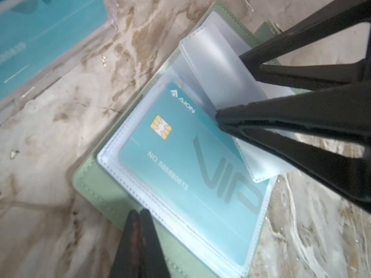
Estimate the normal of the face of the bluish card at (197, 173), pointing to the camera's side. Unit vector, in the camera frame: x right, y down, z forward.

x=0.54, y=-0.14, z=-0.83

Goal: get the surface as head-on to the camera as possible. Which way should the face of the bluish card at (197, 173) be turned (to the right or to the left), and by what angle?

Turn it left by 36 deg.

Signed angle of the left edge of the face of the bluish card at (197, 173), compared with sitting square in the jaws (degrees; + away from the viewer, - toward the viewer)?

-19

